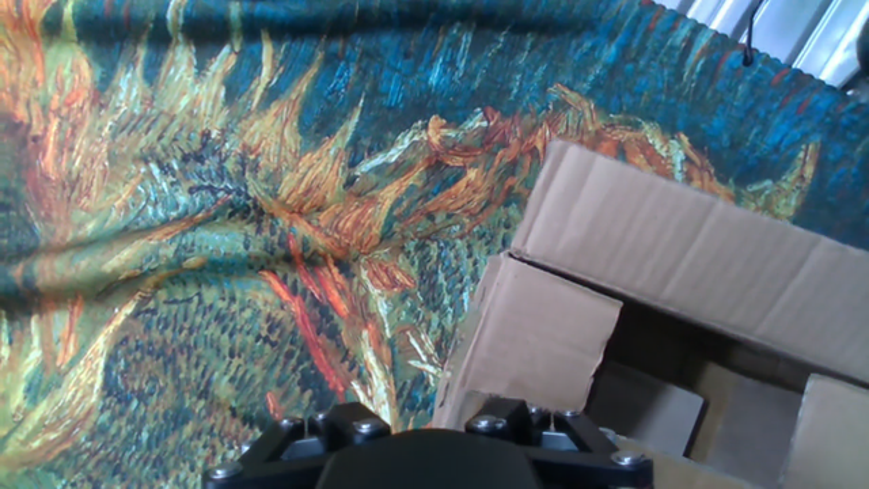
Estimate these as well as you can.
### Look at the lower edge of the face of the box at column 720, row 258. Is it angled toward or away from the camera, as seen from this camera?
Away

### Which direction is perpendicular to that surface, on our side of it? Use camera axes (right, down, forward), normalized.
(-0.19, 0.36, -0.91)

